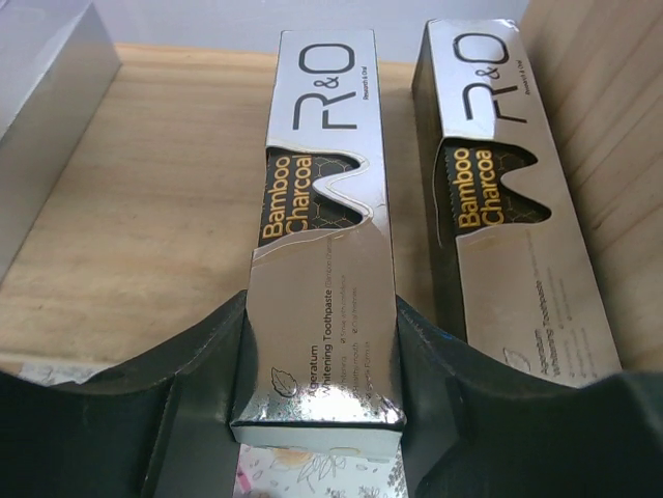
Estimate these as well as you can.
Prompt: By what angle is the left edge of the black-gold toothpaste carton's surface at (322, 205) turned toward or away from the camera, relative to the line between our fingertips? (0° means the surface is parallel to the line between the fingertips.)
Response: away by 2 degrees

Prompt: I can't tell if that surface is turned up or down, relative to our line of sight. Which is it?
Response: up

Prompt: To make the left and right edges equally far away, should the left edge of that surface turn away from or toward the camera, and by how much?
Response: turn it toward the camera by 2 degrees

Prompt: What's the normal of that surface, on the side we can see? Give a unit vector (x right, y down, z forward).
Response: [-0.01, -0.53, -0.85]

